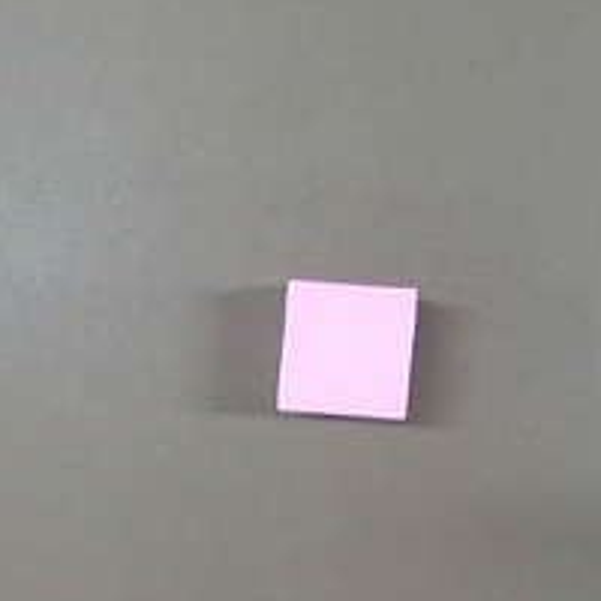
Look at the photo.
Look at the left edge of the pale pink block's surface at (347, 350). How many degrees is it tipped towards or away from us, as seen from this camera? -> Towards us by 3 degrees
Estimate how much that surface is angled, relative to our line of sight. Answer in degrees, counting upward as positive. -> 0
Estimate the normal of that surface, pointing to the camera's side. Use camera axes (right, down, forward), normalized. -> [0.01, -0.05, -1.00]
